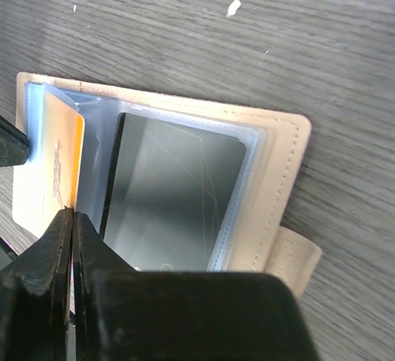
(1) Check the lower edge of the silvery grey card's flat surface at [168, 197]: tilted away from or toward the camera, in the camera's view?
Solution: away from the camera
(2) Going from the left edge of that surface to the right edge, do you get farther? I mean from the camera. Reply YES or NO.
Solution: NO
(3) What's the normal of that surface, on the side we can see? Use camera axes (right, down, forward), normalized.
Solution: x=-0.35, y=0.16, z=-0.92
